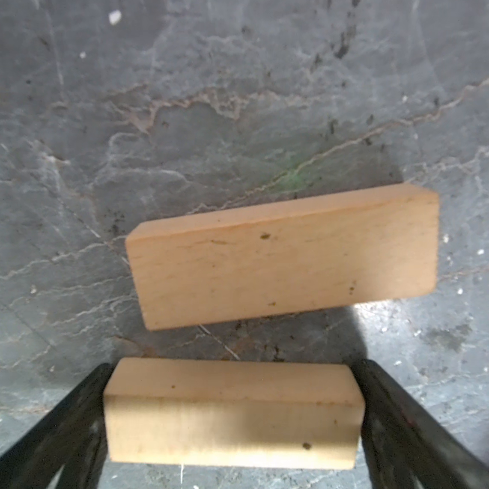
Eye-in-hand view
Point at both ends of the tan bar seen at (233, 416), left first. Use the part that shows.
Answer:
(100, 410) and (368, 422)
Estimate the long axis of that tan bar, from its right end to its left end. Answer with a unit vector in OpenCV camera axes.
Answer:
x=-1.00, y=-0.01, z=0.03
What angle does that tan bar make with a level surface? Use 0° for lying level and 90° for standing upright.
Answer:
3°.
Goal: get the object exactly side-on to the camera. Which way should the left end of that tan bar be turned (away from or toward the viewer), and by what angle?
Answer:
Turn it toward the viewer by 3°.
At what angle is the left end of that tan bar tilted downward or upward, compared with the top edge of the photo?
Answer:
Up by 3°.
